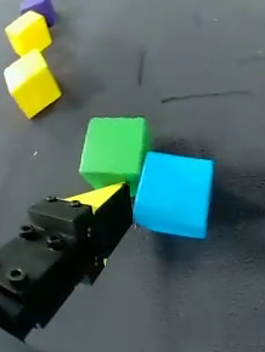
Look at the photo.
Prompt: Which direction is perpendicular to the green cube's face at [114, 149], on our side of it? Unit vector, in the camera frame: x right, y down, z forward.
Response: (-0.22, -0.40, -0.89)

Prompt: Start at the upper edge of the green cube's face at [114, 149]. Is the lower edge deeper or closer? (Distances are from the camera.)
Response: Closer.

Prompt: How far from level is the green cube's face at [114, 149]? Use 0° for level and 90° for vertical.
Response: 2°.

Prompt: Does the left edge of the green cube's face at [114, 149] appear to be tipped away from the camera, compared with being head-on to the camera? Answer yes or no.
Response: Yes.

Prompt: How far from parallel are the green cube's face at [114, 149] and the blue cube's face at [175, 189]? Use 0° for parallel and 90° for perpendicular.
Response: 2°.

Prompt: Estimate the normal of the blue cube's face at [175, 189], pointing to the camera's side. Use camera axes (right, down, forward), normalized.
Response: (-0.22, -0.36, -0.91)

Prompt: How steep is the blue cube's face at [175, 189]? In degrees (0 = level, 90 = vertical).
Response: 1°.

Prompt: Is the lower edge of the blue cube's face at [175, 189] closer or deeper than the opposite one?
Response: Closer.

